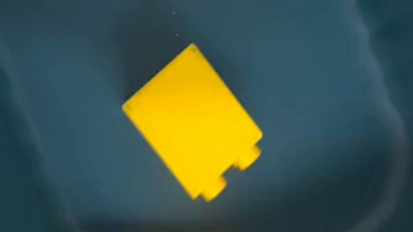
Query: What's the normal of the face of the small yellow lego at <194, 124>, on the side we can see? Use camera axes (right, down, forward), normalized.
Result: [0.12, 0.00, -0.99]
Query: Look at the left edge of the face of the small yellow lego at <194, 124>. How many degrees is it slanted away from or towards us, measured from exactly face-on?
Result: 6 deg towards us
